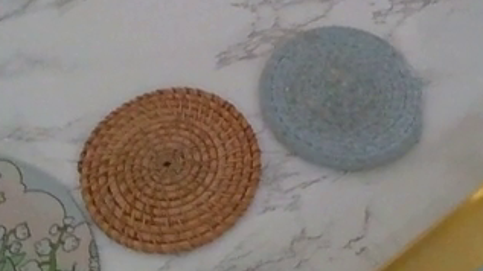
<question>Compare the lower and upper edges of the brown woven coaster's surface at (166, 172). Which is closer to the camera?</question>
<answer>lower</answer>
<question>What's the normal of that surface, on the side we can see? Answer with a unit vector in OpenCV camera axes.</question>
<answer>[-0.04, -0.49, -0.87]</answer>
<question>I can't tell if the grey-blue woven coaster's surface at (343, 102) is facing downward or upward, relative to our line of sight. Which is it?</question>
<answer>up</answer>
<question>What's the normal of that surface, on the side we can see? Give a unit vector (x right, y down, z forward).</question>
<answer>[-0.03, -0.49, -0.87]</answer>
